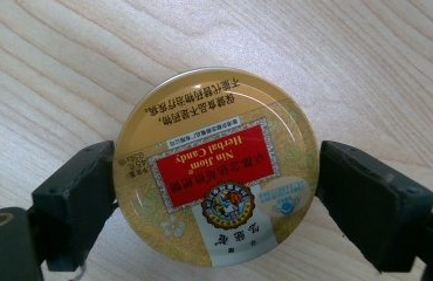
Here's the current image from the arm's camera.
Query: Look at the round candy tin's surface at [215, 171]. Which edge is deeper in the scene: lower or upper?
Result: the lower edge
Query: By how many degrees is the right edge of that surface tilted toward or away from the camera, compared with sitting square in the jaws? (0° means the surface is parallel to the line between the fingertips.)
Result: away from the camera by 2°
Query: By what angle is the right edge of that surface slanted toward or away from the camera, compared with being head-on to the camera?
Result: away from the camera by 7°
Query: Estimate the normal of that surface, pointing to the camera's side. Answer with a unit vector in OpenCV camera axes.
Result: x=0.12, y=0.19, z=-0.97
